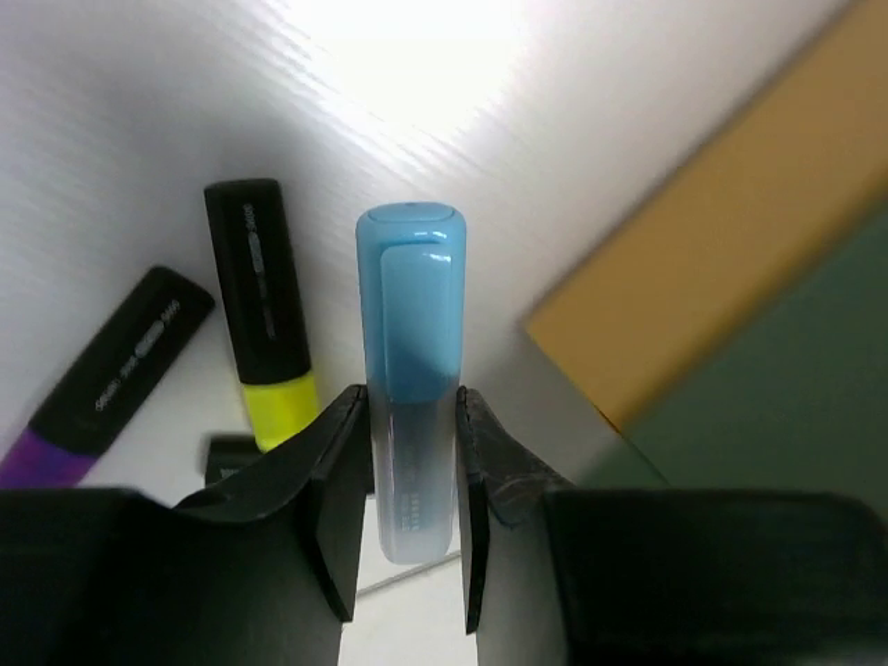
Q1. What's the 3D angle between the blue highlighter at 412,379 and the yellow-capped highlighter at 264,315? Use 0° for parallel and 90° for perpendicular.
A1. 7°

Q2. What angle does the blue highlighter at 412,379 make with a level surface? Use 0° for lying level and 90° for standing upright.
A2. 4°

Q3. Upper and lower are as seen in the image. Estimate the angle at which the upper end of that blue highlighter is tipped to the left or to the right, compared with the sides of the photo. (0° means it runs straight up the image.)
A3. Left by 1°

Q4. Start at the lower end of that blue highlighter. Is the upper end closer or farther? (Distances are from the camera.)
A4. Closer

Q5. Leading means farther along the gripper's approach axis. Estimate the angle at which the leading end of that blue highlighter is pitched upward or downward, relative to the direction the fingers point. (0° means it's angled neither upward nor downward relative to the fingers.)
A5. Up by 74°

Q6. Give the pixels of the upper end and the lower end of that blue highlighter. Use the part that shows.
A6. 408,203 and 416,562

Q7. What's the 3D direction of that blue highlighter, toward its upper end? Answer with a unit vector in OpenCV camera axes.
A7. (0.02, -0.82, -0.57)

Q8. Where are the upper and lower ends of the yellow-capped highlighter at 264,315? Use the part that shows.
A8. 241,180 and 288,445

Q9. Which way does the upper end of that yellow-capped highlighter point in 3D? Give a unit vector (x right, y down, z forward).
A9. (-0.01, -0.89, -0.46)

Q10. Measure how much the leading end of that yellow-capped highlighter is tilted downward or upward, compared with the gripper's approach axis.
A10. Up by 67°

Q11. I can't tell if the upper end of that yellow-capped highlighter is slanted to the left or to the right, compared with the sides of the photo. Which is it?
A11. Left

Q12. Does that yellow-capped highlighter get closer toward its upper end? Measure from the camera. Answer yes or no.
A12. Yes

